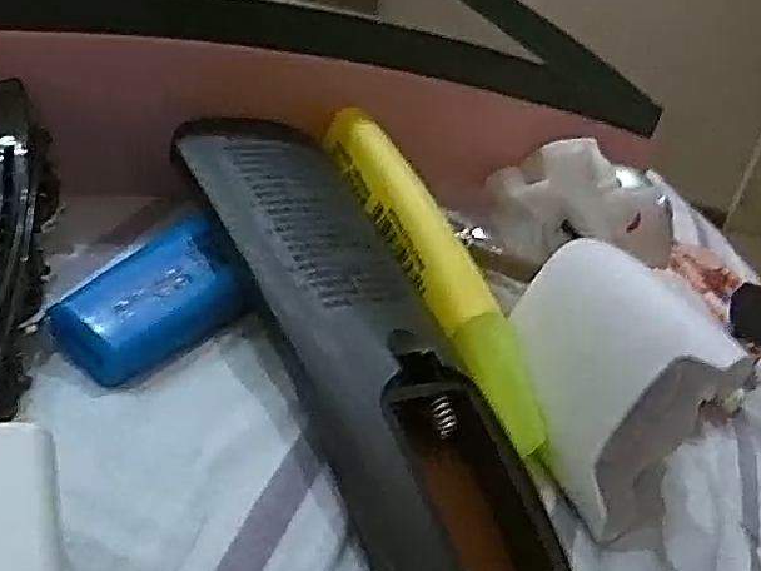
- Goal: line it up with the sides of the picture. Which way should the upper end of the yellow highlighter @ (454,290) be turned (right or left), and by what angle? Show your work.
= Ends: upper (336,113); lower (552,479)
Result: Turn it 31 degrees right
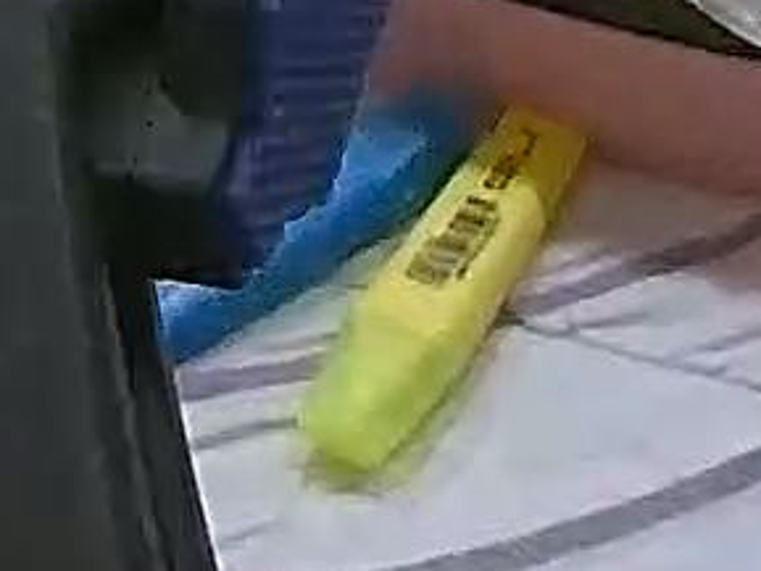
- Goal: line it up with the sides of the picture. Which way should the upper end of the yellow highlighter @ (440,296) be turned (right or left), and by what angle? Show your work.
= Ends: upper (555,119); lower (323,469)
Result: Turn it 34 degrees left
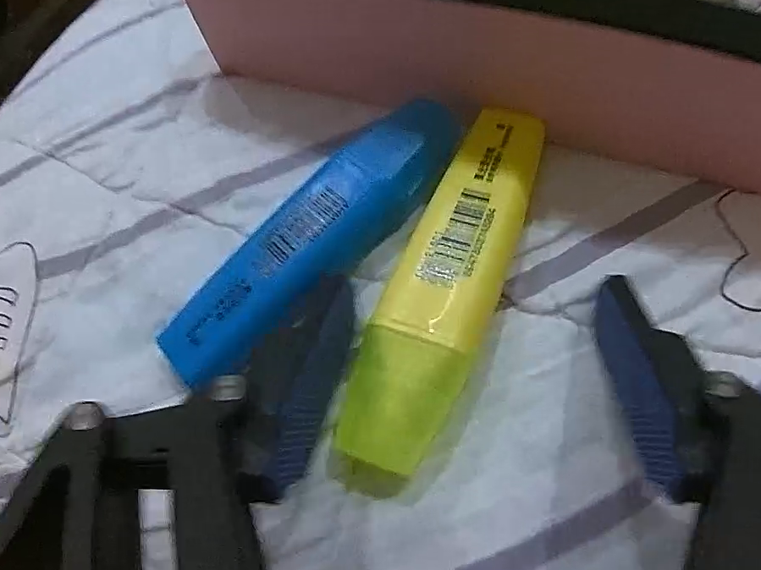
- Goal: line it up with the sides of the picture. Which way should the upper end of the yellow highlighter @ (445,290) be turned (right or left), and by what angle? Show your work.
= Ends: upper (522,112); lower (366,465)
Result: Turn it 24 degrees left
